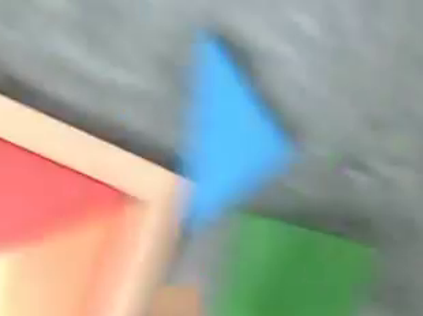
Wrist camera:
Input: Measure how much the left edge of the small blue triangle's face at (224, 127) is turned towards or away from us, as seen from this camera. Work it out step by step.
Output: Normal (right, down, forward): x=0.01, y=0.01, z=-1.00
Result: Towards by 2°.
